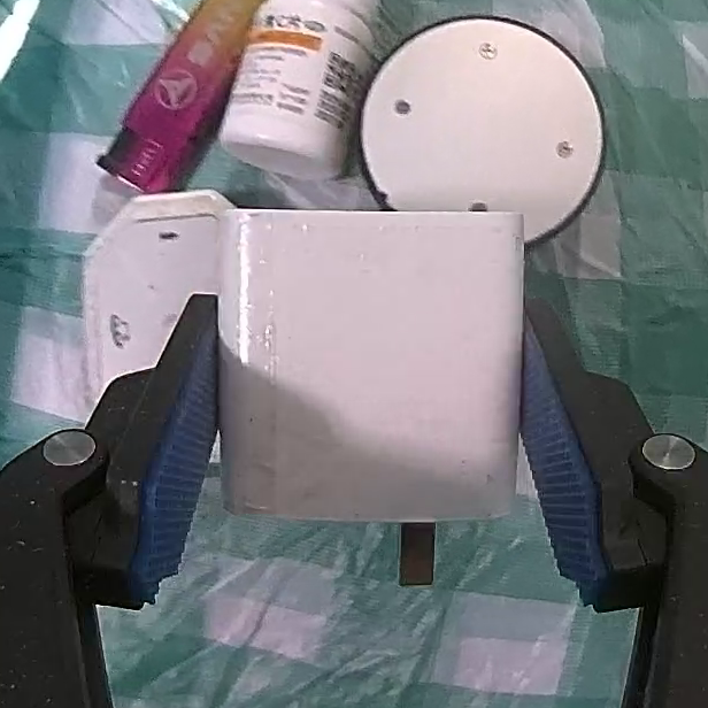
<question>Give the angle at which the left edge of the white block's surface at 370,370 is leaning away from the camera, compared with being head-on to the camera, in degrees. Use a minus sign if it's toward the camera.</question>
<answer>0</answer>
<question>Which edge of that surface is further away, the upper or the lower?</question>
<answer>The lower edge.</answer>
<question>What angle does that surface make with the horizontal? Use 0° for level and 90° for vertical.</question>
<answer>10 degrees.</answer>
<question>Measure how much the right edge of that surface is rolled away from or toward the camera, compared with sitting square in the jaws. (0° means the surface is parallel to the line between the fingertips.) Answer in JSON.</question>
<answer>{"direction": "none", "degrees": 0}</answer>
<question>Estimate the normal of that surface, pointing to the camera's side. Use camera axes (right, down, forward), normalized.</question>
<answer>x=-0.02, y=0.16, z=-0.99</answer>
